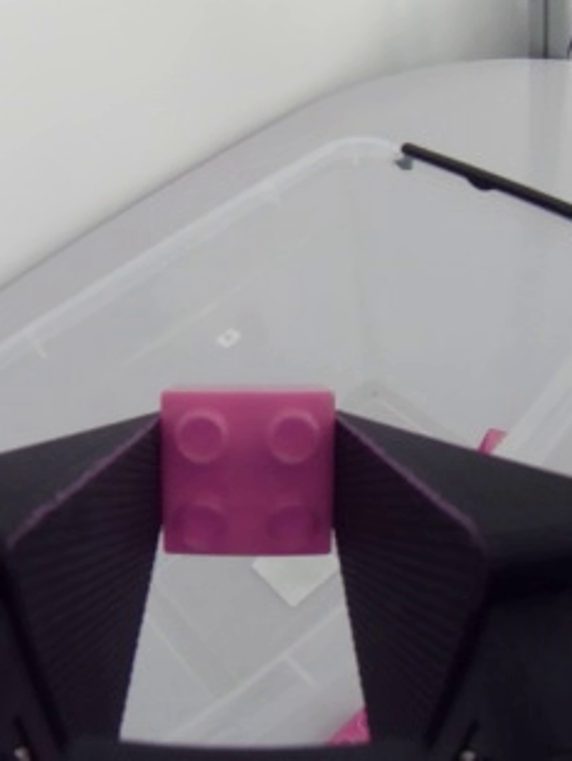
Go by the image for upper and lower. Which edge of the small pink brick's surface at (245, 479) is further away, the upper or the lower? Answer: lower
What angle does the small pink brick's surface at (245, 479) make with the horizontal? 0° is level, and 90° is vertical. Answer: 51 deg
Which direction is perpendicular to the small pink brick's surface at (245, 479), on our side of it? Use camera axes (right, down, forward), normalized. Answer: x=0.09, y=0.19, z=-0.98
